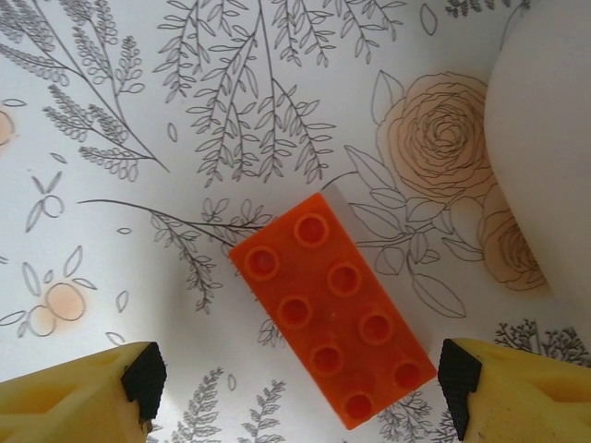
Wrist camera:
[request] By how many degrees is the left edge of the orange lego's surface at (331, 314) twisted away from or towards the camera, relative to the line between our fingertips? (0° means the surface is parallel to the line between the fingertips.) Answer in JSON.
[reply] {"direction": "towards", "degrees": 2}
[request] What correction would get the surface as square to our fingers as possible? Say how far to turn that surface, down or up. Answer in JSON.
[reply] {"turn": "down", "degrees": 23}
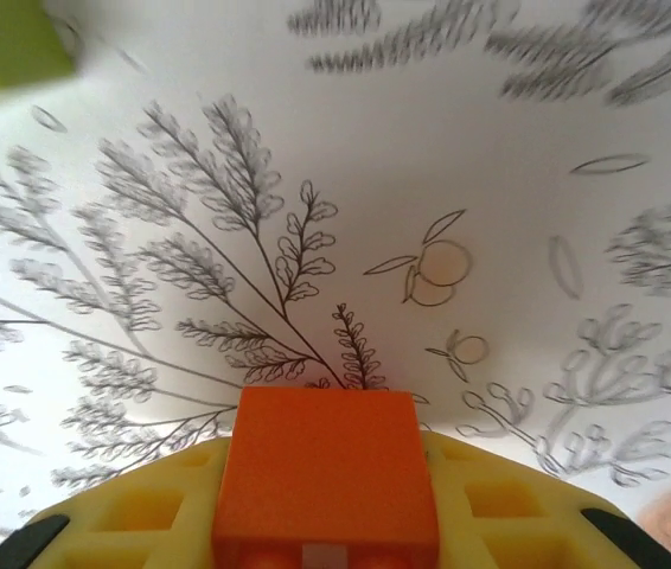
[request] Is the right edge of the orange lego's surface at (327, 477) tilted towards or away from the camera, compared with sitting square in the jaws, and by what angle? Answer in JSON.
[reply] {"direction": "away", "degrees": 1}
